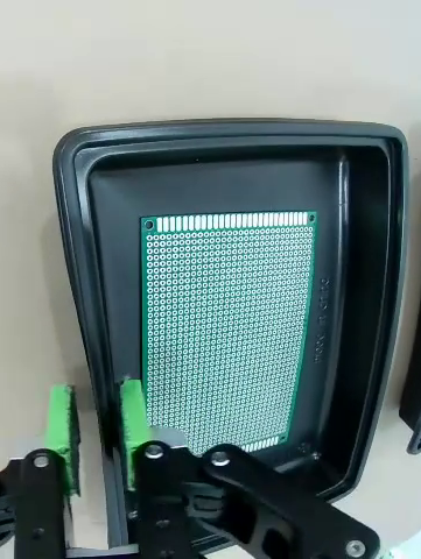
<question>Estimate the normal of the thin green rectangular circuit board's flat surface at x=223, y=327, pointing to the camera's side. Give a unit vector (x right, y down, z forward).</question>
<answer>x=0.43, y=0.27, z=-0.86</answer>
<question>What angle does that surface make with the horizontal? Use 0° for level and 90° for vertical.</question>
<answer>1°</answer>
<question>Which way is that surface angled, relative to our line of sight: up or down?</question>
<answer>Down</answer>
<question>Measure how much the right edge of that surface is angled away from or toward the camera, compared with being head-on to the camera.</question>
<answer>29° away</answer>
